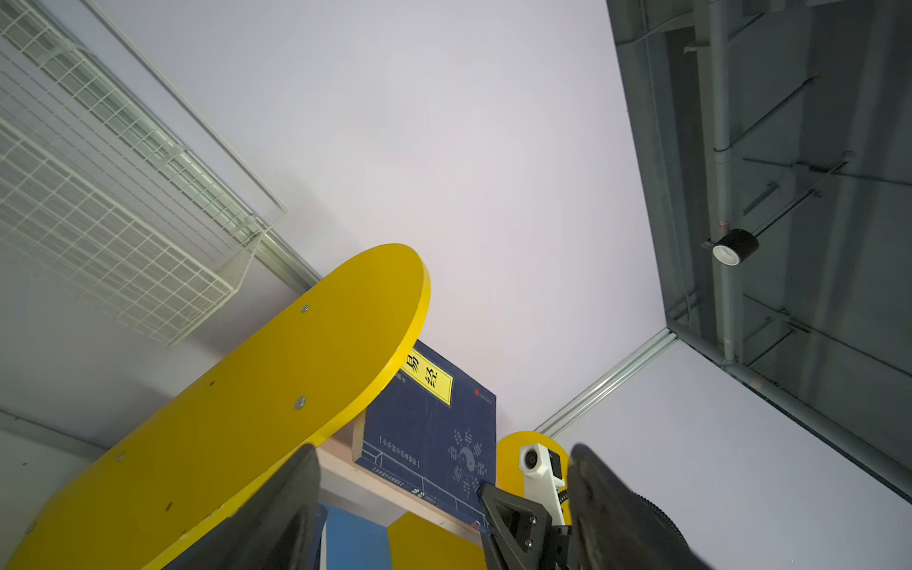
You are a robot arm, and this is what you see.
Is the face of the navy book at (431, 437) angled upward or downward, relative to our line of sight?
up
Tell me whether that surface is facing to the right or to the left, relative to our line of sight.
right
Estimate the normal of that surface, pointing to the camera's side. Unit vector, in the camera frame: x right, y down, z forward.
(0.75, -0.46, -0.47)
